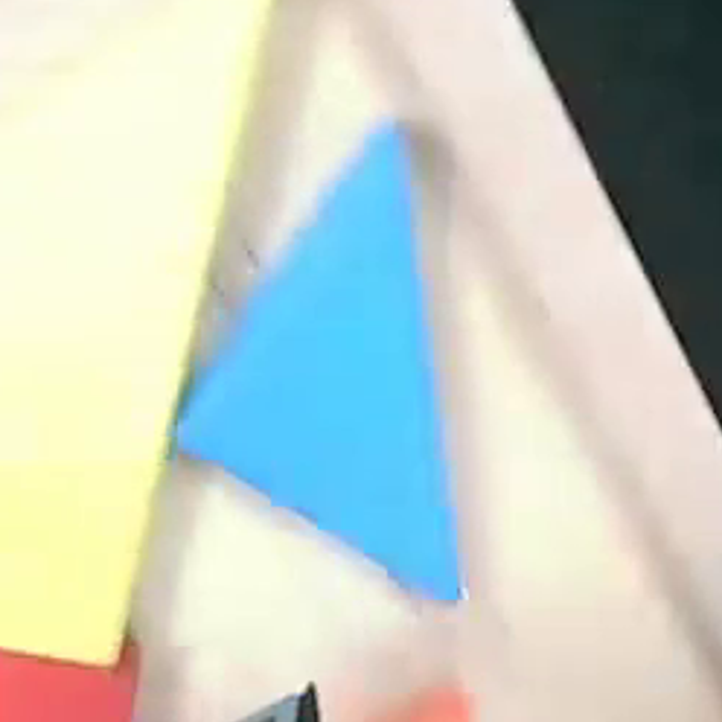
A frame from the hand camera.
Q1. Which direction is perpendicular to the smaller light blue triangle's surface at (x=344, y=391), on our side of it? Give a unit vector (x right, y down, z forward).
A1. x=0.11, y=0.30, z=-0.95

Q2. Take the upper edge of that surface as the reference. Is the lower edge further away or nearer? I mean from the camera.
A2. Further away

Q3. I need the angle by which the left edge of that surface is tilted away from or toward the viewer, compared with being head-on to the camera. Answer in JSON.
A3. {"direction": "toward", "degrees": 6}

